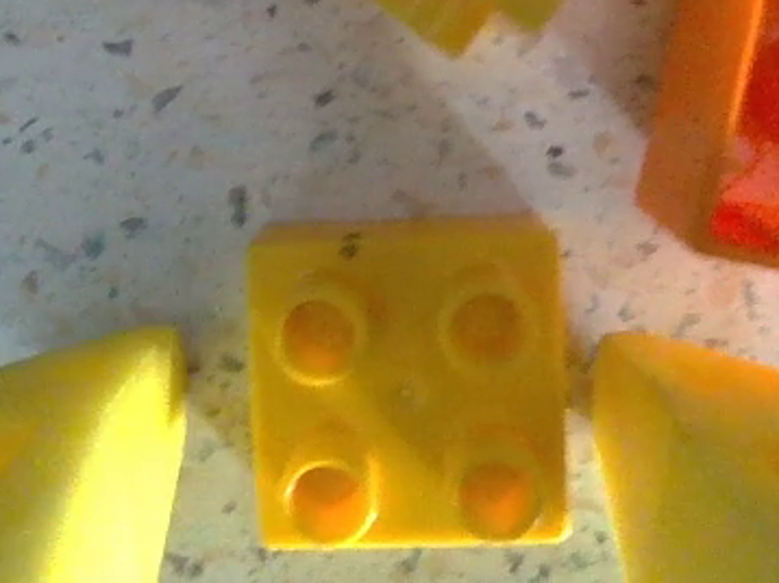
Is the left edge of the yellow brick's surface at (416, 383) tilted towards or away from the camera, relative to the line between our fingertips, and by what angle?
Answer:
3 degrees away
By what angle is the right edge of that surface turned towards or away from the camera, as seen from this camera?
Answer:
2 degrees towards
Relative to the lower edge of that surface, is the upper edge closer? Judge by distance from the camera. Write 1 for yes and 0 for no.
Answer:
1
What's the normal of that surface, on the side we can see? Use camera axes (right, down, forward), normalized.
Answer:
(-0.07, 0.23, -0.97)
